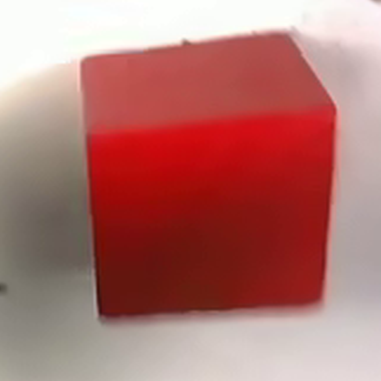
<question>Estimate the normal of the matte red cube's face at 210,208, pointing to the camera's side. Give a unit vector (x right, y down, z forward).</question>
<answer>(0.14, 0.43, -0.89)</answer>
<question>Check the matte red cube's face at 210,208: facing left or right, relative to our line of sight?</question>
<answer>right</answer>
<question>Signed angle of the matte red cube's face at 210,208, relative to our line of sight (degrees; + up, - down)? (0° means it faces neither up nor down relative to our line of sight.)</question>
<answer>-27</answer>
